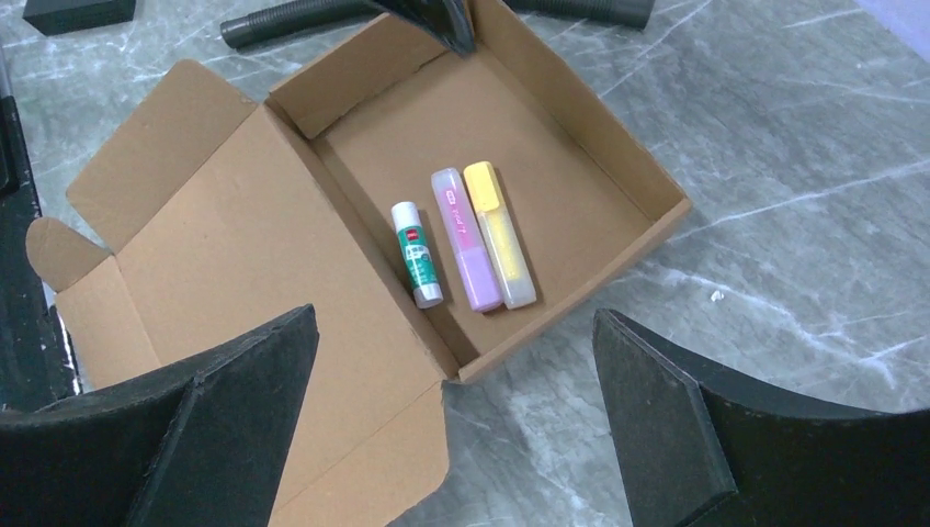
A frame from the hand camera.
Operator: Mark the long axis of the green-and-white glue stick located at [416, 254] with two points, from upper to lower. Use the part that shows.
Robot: [401, 201] and [432, 307]
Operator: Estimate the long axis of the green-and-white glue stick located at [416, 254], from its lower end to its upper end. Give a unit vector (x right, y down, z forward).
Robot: [-0.30, -0.90, 0.32]
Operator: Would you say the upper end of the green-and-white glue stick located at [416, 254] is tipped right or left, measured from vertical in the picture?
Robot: left
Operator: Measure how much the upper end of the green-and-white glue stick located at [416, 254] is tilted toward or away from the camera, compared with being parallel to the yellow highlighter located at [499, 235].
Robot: 1° away from the camera
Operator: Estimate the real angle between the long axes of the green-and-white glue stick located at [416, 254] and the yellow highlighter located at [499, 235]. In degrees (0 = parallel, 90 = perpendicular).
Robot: 2°
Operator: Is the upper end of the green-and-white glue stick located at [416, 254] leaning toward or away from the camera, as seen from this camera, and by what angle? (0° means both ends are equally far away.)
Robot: 22° away from the camera
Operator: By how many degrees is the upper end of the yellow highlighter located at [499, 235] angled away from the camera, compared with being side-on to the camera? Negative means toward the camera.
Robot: 20
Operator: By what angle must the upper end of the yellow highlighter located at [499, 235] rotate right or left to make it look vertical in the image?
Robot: turn it 19° right
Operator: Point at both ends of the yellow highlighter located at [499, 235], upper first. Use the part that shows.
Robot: [475, 163] and [523, 306]
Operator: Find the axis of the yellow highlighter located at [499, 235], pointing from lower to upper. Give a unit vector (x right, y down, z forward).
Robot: [-0.28, -0.91, 0.30]
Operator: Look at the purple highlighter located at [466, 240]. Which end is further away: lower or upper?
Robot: the upper end
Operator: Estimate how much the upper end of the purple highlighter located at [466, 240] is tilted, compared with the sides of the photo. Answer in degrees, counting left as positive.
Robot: 19
